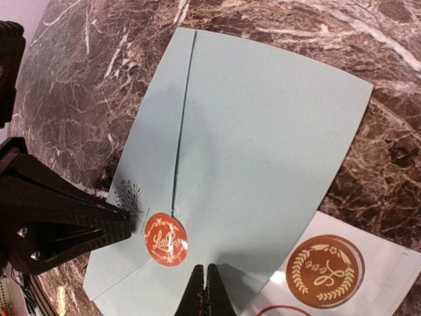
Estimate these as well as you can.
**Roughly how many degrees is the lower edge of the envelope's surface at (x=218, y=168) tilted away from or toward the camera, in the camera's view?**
2° toward.

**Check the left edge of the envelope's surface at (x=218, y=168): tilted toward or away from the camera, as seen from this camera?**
Away.

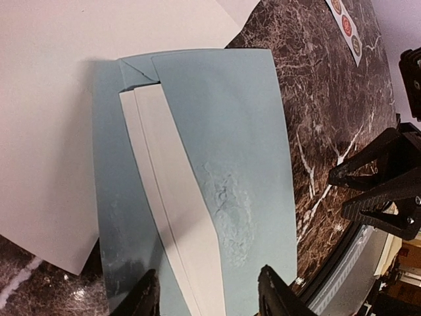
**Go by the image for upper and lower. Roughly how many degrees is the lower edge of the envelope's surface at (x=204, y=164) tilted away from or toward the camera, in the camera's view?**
7° away.

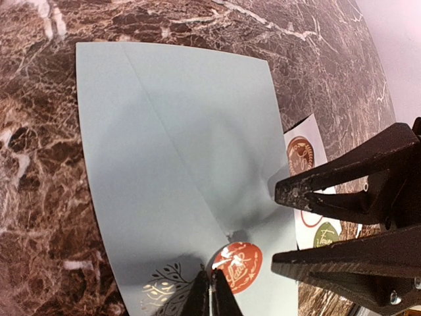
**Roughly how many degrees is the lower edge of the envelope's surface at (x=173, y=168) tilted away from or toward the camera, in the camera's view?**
3° toward.

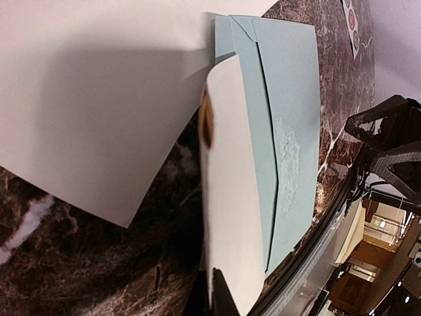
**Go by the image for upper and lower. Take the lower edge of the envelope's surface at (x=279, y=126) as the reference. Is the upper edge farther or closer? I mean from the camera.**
Closer.

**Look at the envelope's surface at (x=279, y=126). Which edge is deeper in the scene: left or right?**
Right.

